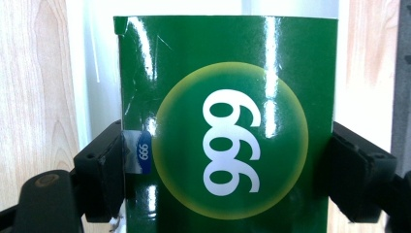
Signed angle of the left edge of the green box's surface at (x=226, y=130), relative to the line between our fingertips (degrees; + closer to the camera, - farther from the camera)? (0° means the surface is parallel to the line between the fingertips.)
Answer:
1
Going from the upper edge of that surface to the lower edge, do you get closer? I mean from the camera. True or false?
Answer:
false
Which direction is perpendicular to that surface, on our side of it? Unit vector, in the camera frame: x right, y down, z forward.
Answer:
(0.03, 0.12, -0.99)
